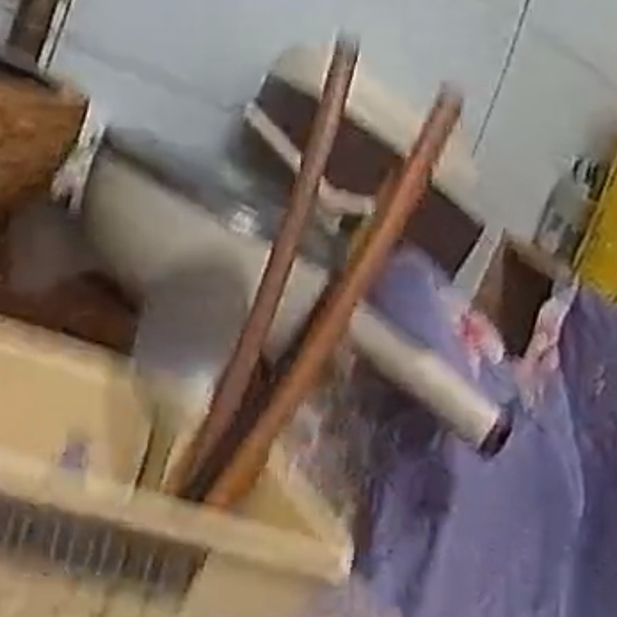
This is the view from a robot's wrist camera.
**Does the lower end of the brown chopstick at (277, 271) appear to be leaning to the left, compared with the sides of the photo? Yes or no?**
Yes.

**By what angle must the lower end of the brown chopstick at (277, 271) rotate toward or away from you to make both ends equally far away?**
Turn it away from me by 23 degrees.

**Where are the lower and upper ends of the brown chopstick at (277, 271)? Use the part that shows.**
(185, 499) and (350, 37)

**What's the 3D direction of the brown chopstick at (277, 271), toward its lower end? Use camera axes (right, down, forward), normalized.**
(-0.35, 0.87, -0.36)

